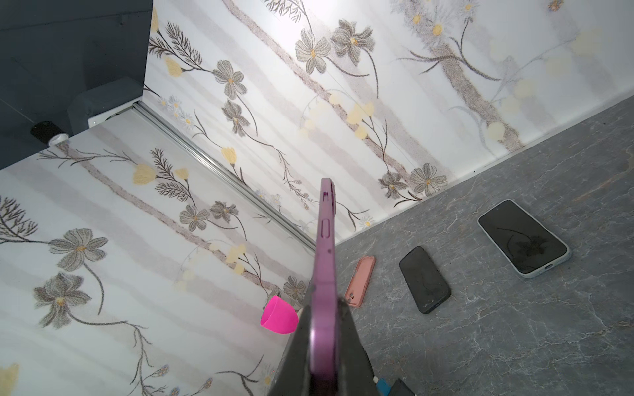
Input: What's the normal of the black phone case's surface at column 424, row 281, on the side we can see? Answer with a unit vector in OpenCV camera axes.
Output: [-0.76, -0.61, -0.24]
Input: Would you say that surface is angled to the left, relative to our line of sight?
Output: Yes.
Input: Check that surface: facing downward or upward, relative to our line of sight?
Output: Upward.
